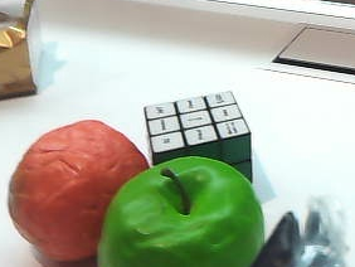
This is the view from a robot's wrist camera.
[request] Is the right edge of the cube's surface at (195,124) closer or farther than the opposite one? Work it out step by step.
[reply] Normal (right, down, forward): x=-0.09, y=-0.84, z=-0.53
Result: closer
